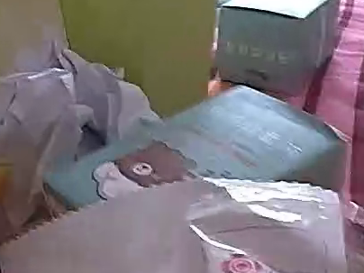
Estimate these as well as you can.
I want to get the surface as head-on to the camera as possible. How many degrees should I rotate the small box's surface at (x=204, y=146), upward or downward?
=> turn it 56° down
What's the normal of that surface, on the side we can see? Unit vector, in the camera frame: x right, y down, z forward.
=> (0.05, -0.84, -0.54)
